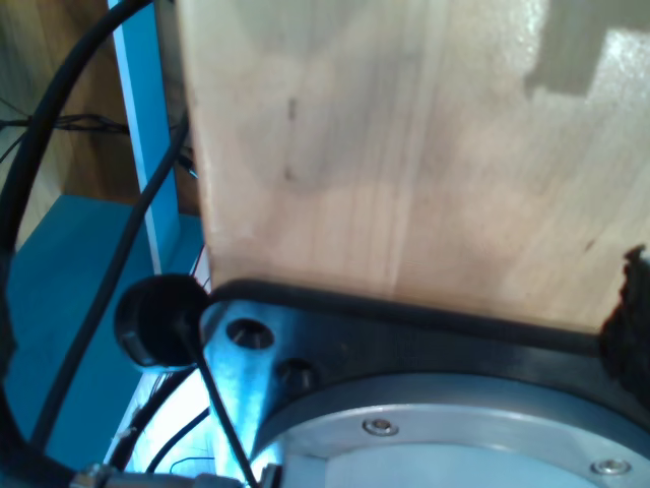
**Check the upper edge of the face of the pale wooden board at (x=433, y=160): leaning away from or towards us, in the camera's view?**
towards

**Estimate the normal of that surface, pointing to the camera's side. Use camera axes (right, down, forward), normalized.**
[-0.16, 0.67, -0.73]

